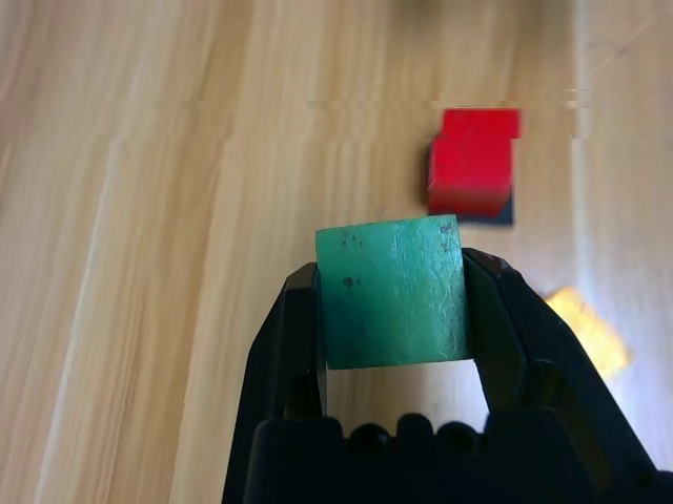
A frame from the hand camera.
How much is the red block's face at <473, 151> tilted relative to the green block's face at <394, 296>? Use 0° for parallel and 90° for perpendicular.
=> 9 degrees.
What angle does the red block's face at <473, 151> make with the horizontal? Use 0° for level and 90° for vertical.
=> 1 degree.
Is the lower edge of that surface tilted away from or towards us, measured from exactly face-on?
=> Towards.
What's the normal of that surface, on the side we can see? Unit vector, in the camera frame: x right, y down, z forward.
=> (-0.19, -0.21, -0.96)
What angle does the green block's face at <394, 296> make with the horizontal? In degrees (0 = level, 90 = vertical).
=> 9 degrees.
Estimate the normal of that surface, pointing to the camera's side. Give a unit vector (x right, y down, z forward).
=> (-0.13, -0.08, -0.99)
